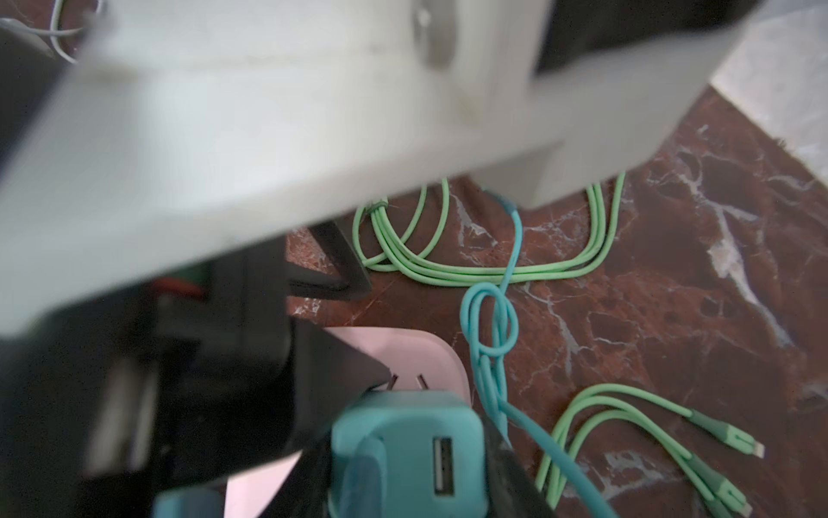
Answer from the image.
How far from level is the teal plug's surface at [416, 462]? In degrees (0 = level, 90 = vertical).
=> 3°
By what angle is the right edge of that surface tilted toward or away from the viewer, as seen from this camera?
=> 3° away from the viewer
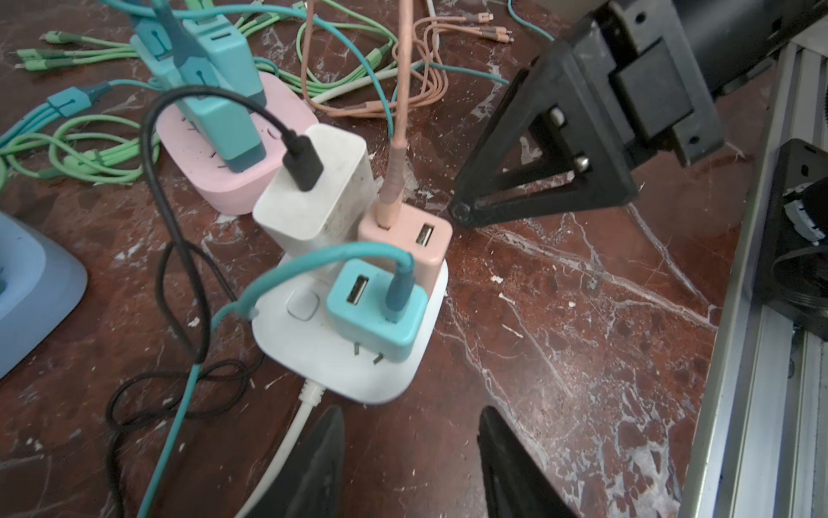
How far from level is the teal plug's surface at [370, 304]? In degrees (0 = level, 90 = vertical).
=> 5°
